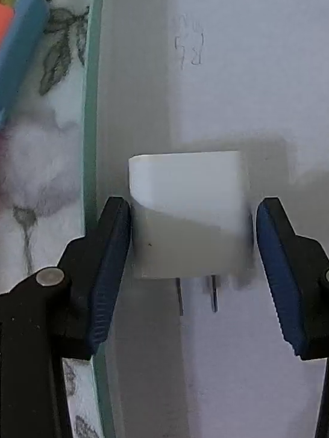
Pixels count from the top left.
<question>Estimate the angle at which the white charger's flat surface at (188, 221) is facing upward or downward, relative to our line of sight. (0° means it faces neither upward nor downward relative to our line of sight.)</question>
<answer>Down by 1 deg.</answer>
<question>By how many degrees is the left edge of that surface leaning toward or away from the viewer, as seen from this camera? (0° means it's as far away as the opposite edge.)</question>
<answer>Toward by 5 deg.</answer>
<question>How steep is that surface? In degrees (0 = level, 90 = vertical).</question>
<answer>3 deg.</answer>
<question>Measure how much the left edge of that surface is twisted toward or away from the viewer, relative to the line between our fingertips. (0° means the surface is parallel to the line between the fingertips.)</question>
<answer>Toward by 5 deg.</answer>
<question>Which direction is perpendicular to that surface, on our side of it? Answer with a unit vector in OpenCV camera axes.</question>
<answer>[0.03, 0.01, -1.00]</answer>
